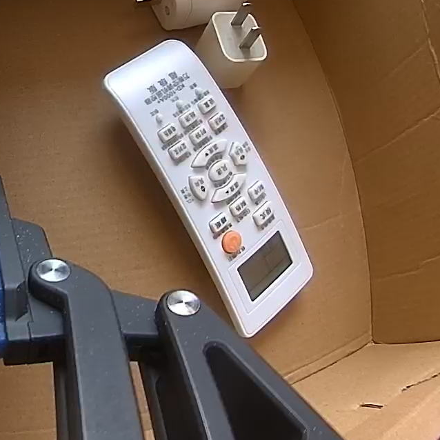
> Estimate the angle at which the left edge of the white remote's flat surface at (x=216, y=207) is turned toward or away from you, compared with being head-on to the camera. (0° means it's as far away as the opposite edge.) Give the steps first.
Normal (right, down, forward): x=0.51, y=-0.06, z=-0.86
Result: Toward by 30°.
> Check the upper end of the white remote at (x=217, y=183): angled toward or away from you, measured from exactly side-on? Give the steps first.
Ends: upper (x=136, y=53); lower (x=280, y=318)
Axis, lower to upper (right, down, forward): x=-0.49, y=-0.84, z=-0.23
Result: Toward.
